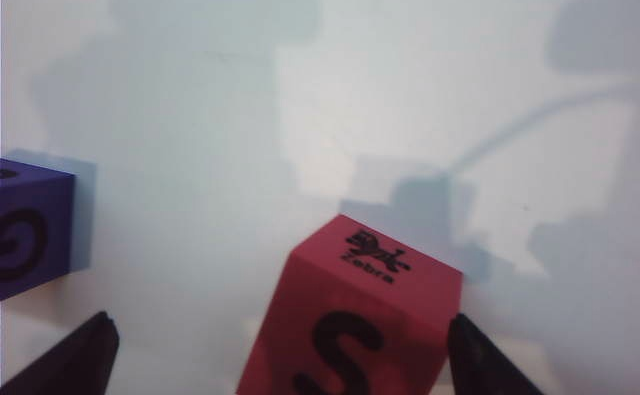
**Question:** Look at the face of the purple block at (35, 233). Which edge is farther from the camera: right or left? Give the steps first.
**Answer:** Normal (right, down, forward): [0.95, 0.17, -0.24]
Result: Right.

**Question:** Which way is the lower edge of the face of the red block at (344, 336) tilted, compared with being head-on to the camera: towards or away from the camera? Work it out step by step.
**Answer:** Normal (right, down, forward): [-0.31, 0.14, -0.94]
Result: Away.

